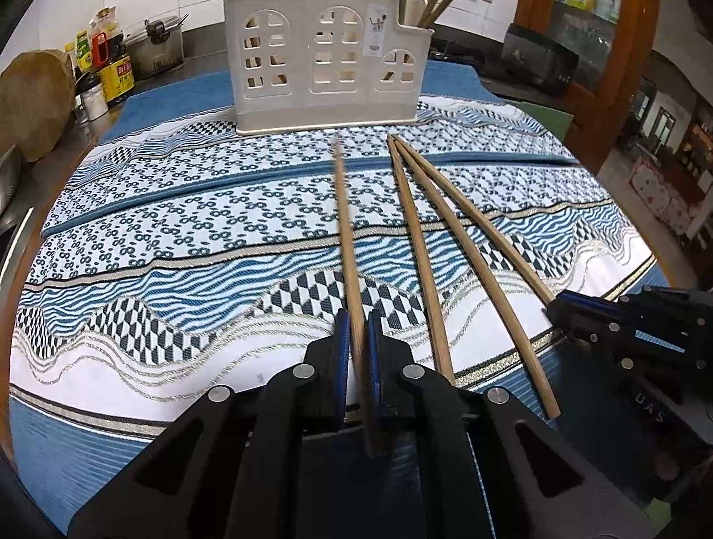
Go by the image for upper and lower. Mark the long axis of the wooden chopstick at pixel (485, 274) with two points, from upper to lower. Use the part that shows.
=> (394, 141) and (555, 417)
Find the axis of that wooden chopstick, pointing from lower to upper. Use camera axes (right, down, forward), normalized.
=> (-0.29, -0.81, 0.51)
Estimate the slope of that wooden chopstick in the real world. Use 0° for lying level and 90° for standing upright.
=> 0°.
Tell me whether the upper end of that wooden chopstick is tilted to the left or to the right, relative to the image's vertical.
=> Left.
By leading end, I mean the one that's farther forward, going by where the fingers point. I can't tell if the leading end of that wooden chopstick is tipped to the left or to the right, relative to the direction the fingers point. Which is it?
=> Left.
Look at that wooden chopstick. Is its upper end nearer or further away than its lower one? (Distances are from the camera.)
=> Further away.
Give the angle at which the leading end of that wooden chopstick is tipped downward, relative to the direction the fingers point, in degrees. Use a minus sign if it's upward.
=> -38
